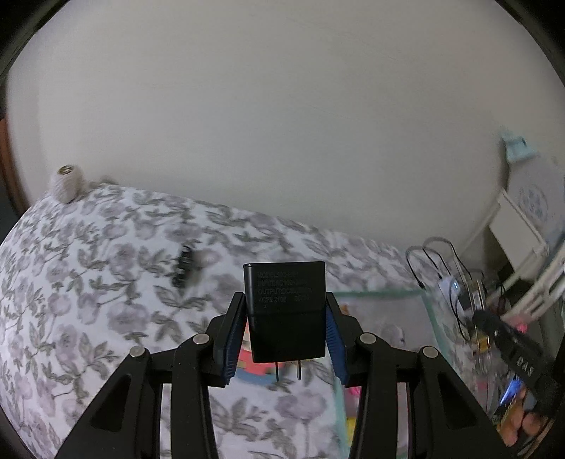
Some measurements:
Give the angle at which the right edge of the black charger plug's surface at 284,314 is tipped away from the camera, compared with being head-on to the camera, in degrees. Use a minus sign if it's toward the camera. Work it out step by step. Normal (right, down, forward): x=0.08, y=-0.16, z=-0.98
Result: 5
